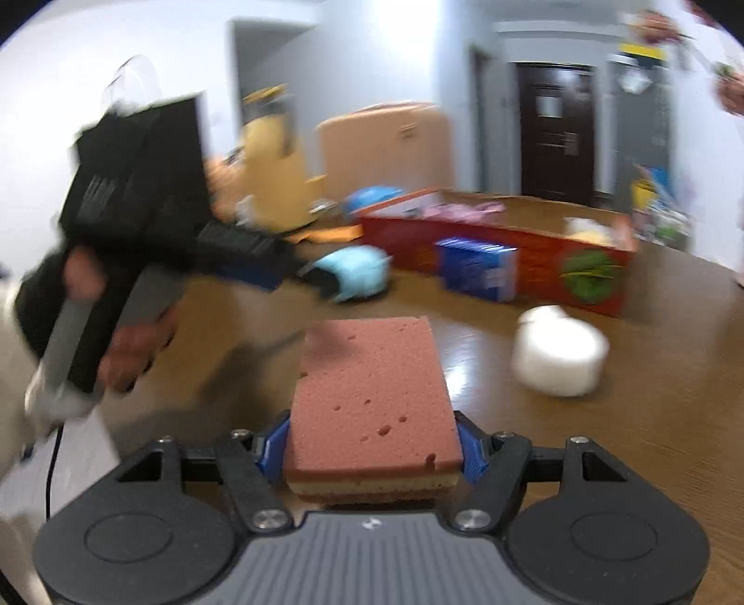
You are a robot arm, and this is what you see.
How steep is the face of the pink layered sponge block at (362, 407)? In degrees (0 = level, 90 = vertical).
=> 7°
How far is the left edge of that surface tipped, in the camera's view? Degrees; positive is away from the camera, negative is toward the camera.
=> 5
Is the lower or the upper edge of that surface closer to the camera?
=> the lower edge
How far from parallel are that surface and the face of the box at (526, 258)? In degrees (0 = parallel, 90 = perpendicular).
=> 90°
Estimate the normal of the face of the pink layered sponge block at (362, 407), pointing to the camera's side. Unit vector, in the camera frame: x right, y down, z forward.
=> (-0.04, -0.84, -0.54)
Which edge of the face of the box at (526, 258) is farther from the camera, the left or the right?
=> the left edge
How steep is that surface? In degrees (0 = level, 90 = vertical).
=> 87°
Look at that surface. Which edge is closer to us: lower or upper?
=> the upper edge
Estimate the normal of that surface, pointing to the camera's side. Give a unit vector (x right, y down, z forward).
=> (-0.57, 0.46, -0.68)
